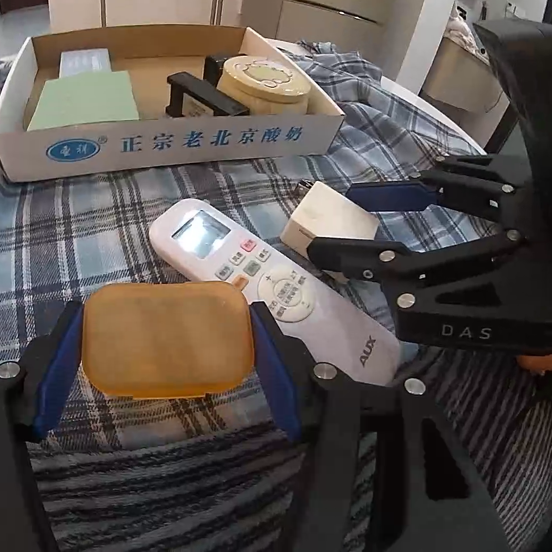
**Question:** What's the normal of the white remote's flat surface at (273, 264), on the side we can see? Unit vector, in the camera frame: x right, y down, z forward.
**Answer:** [0.31, -0.50, -0.81]

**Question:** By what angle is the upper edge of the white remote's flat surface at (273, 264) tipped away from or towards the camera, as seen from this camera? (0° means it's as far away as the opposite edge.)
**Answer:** Away from the camera by 34°

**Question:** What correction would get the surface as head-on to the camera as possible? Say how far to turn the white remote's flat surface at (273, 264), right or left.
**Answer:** Turn it left by 21°

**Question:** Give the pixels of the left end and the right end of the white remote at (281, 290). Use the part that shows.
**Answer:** (162, 208) and (397, 372)

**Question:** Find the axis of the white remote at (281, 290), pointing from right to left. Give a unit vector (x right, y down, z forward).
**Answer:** [-0.82, -0.57, 0.03]

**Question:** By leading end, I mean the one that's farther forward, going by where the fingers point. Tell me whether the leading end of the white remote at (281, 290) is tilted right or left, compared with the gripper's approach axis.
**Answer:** Left

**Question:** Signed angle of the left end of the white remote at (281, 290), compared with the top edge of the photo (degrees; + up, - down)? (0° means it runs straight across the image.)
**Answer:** 35

